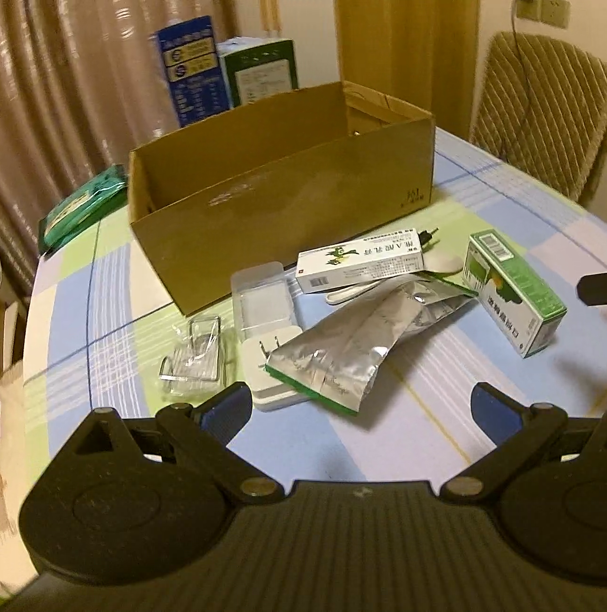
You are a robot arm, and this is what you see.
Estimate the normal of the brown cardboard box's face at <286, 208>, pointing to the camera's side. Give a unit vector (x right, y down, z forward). x=0.44, y=0.65, z=-0.62
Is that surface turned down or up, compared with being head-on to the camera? down
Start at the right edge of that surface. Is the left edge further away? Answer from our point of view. nope
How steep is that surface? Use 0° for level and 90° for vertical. 89 degrees
